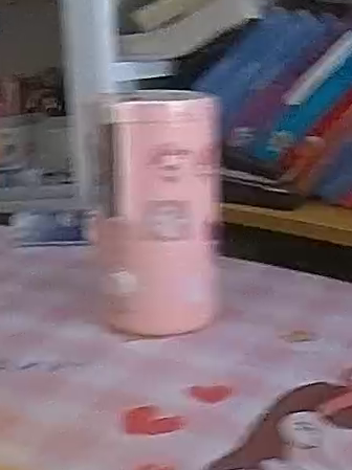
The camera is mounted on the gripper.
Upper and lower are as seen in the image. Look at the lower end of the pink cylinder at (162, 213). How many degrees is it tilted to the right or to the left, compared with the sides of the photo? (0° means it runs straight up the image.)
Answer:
3 deg left
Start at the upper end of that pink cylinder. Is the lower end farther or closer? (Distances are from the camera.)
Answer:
Farther
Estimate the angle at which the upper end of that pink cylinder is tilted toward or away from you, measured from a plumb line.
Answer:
1 deg away
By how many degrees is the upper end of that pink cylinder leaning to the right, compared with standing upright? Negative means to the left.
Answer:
3
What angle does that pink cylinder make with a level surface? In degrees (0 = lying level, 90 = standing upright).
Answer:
87 deg
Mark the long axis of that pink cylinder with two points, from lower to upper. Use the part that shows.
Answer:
(156, 338) and (167, 91)
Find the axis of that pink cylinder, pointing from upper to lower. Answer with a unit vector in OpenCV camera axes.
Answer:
[-0.05, 0.96, 0.26]
